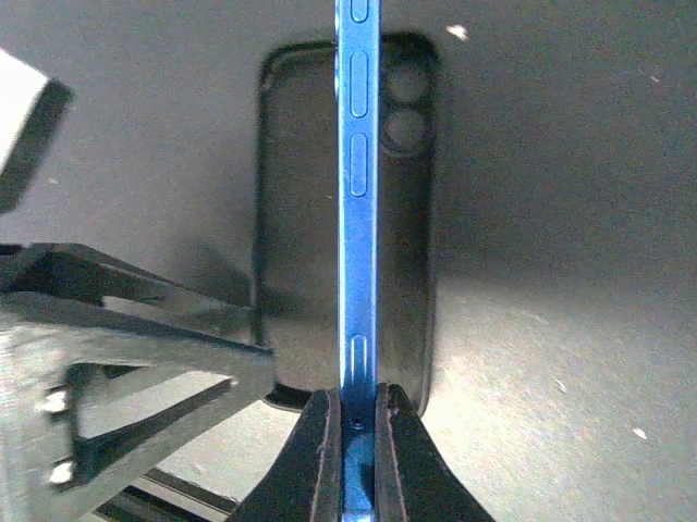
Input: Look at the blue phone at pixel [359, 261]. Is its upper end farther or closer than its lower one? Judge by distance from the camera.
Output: Closer.
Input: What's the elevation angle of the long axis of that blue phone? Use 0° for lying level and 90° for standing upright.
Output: 2 degrees.
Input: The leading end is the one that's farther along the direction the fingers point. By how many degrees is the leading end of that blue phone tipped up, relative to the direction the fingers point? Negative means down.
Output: 73
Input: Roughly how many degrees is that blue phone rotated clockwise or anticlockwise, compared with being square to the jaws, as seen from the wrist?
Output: 0 degrees.
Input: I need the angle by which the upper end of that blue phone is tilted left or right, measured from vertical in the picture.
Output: Left by 1 degree.
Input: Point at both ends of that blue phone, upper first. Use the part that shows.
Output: [356, 0] and [361, 521]
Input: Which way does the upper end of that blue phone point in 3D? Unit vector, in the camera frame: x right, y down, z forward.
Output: x=-0.01, y=-0.99, z=-0.14
